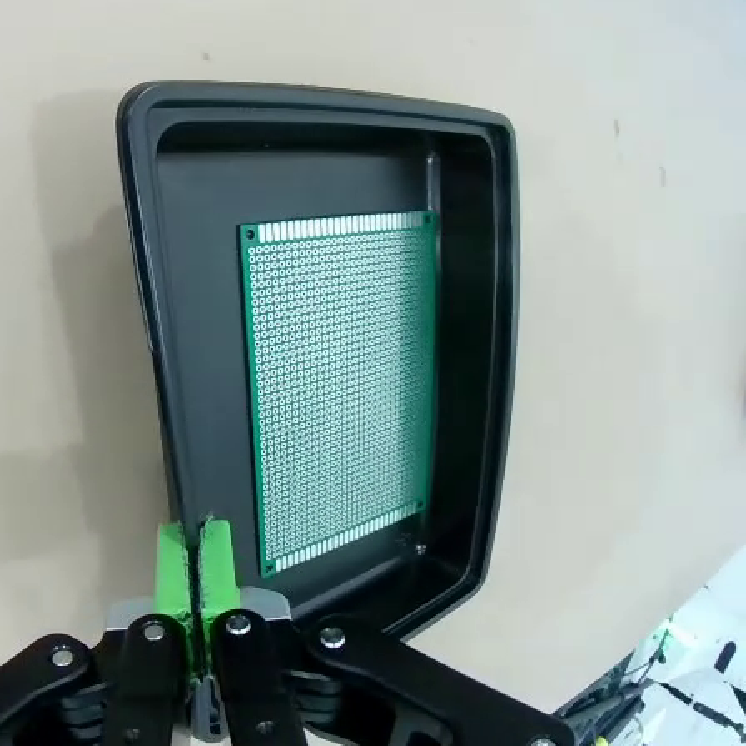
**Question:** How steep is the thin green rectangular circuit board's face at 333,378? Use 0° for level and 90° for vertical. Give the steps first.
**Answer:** Normal (right, down, forward): (0.64, 0.24, -0.73)
Up: (0.59, 0.25, -0.77)
Result: 4 deg.

